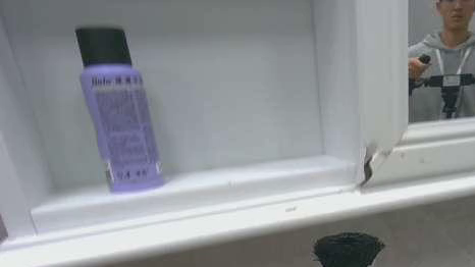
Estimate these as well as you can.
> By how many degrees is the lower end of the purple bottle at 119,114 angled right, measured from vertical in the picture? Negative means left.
15
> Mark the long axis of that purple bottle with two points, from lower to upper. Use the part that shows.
139,190 and 96,26
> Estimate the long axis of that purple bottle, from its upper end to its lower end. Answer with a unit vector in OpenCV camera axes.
[0.15, 0.99, 0.02]
